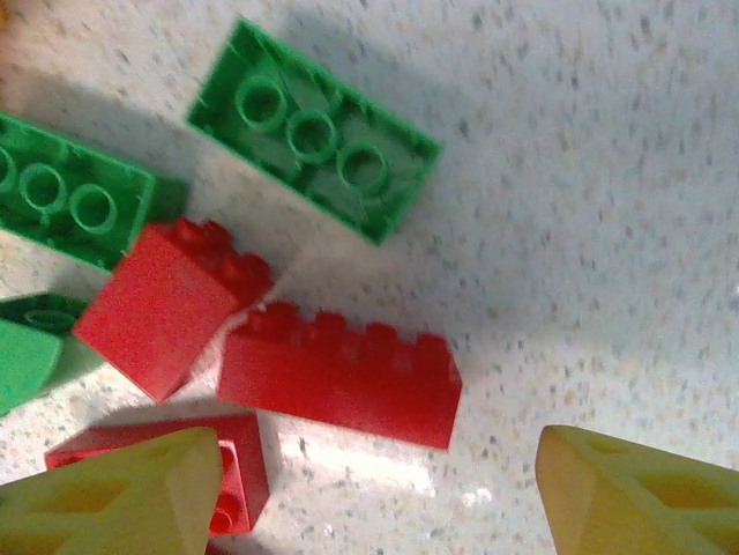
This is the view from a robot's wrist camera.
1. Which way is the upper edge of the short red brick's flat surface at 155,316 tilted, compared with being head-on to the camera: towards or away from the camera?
towards the camera
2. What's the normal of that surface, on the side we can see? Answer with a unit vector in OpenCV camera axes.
(-0.06, 0.12, -0.99)
